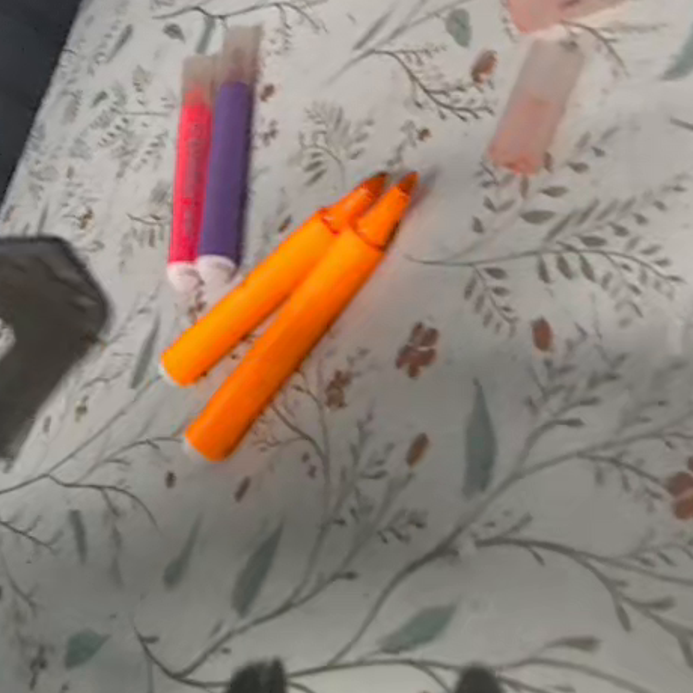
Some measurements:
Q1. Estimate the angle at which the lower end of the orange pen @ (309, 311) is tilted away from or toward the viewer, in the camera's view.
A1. 19 deg away from the viewer.

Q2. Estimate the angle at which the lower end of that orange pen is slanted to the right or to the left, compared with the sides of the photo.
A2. 38 deg to the left.

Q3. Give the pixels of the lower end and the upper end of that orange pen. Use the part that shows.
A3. (199, 454) and (414, 176)

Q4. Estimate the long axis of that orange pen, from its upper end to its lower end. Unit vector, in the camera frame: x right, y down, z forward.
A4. [-0.61, 0.72, 0.33]

